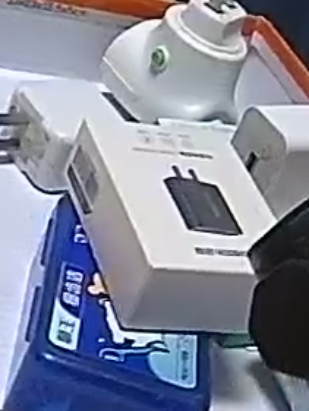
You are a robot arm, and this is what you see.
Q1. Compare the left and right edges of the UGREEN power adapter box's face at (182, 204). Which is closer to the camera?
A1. left

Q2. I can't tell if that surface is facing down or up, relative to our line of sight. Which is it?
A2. up

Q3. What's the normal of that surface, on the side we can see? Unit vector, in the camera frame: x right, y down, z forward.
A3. x=0.34, y=-0.76, z=-0.55

